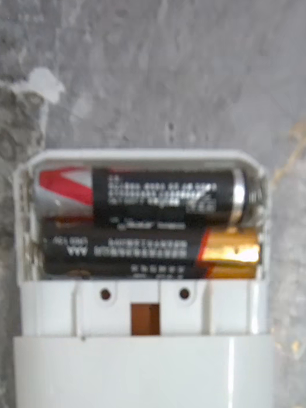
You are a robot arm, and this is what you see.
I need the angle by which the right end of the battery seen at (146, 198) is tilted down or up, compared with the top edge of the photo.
2 deg down
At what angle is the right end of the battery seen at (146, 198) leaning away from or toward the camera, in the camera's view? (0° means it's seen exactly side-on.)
2 deg away
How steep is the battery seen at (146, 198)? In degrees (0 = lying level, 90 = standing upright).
1 deg
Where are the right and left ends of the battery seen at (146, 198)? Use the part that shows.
(257, 202) and (33, 193)
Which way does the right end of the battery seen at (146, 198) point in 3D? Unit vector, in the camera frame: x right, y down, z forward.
(1.00, 0.04, 0.04)
